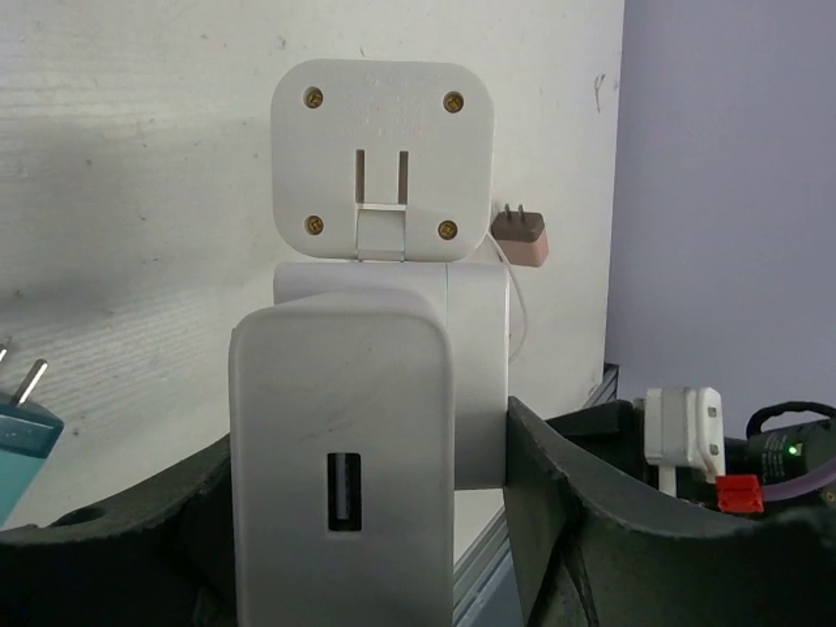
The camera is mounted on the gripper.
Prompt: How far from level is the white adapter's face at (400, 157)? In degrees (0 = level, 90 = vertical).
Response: 56°

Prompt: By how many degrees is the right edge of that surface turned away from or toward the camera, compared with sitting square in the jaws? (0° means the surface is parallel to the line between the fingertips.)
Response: toward the camera by 2°

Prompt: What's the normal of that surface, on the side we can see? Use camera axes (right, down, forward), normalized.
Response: x=-0.04, y=0.08, z=-1.00

